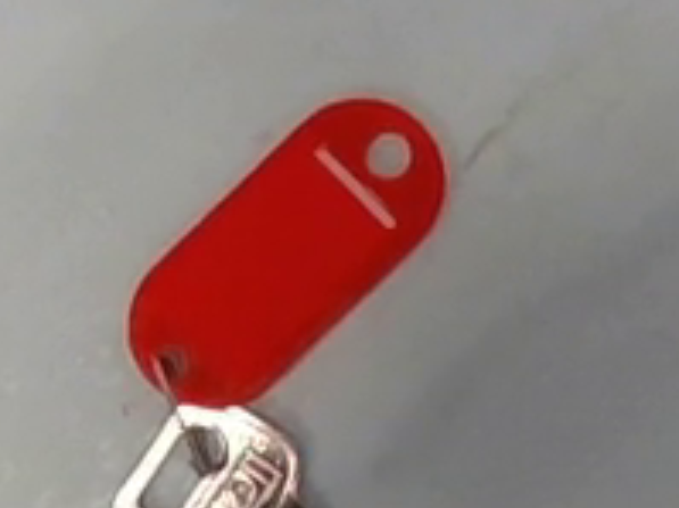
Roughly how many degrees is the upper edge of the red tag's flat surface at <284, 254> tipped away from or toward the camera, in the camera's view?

away from the camera by 8 degrees

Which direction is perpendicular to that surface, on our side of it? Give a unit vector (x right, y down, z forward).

(-0.02, -0.13, -0.99)

